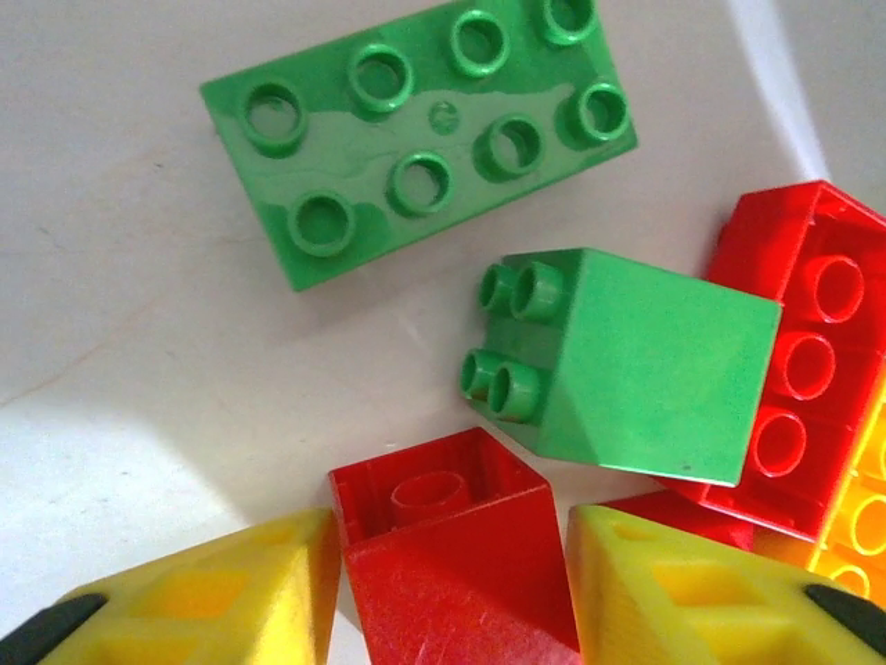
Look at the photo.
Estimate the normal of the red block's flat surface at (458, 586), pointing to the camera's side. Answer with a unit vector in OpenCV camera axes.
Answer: x=0.22, y=0.03, z=-0.97
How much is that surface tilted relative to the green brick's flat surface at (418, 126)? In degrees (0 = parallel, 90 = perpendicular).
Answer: 4°
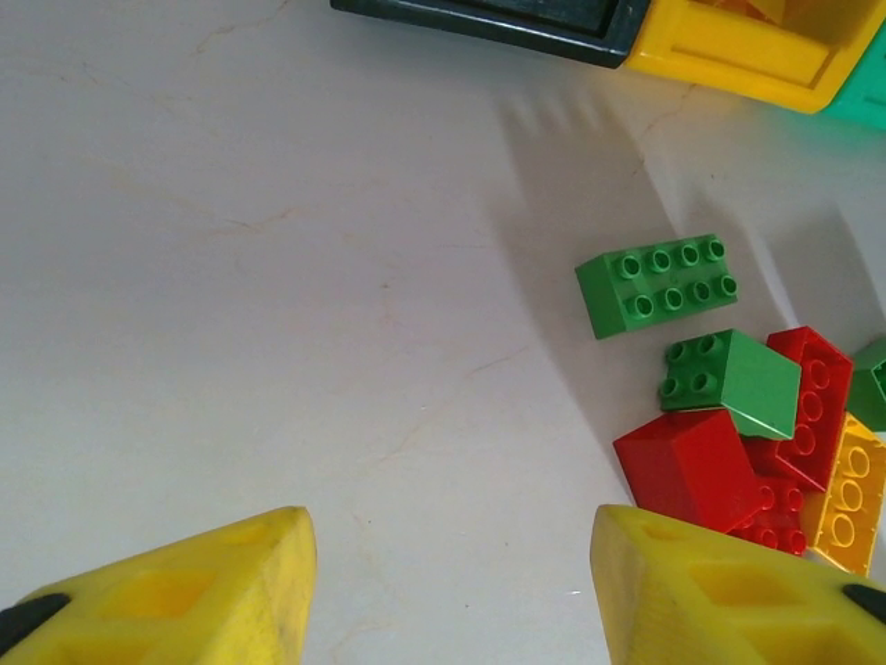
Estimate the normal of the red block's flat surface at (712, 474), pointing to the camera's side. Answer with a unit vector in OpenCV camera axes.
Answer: x=0.35, y=-0.21, z=-0.91
